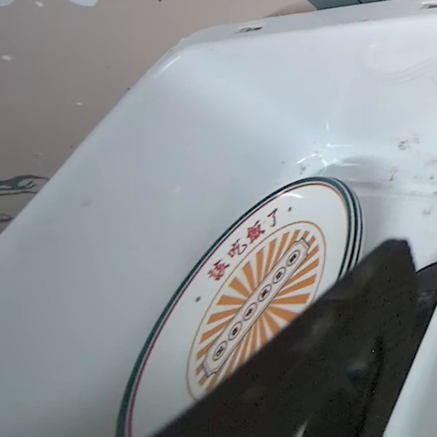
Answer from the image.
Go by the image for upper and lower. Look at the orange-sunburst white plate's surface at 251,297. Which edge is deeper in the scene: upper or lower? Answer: The upper edge
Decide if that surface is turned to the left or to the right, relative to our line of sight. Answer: To the left
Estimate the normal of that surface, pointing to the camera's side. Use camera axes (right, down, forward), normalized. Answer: (-0.76, -0.45, -0.46)
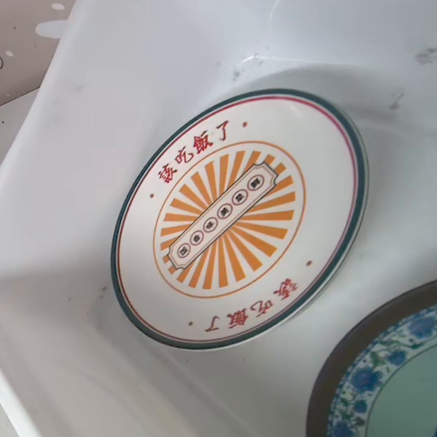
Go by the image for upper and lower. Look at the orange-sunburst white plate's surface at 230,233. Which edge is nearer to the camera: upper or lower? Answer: The lower edge
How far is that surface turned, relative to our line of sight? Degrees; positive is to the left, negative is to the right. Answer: 30
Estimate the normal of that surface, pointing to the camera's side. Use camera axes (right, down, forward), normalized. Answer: (-0.48, -0.39, -0.78)
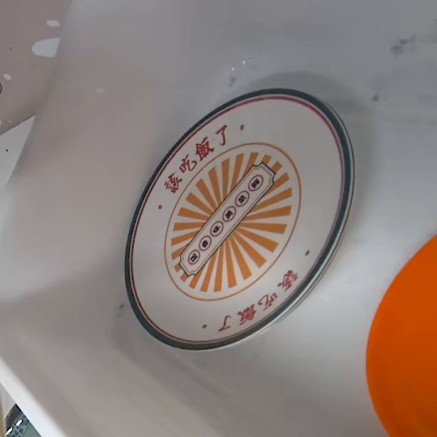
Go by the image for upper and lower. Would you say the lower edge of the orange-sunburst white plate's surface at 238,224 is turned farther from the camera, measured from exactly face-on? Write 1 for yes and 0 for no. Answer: 0
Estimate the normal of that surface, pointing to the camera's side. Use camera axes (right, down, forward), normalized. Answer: (-0.54, -0.38, -0.75)
